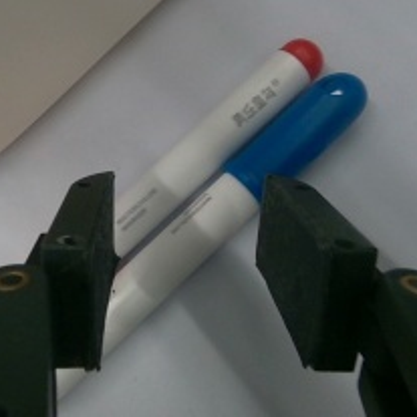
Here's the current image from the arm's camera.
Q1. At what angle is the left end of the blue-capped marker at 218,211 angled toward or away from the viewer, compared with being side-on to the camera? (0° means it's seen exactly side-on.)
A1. 7° toward

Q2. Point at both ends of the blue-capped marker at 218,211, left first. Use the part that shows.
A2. 88,336 and 355,78

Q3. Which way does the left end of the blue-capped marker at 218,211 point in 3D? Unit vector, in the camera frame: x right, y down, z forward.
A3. x=-0.71, y=0.69, z=-0.10

